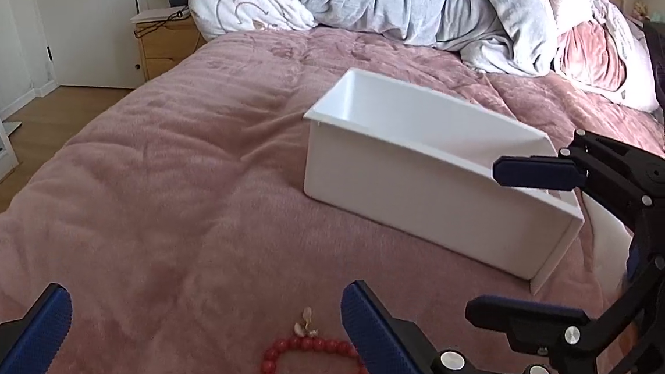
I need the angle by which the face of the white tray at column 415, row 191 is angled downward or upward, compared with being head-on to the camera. Down by 37°.
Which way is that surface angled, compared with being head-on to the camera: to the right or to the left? Left.
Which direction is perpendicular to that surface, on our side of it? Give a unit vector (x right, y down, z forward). (-0.35, 0.58, -0.74)
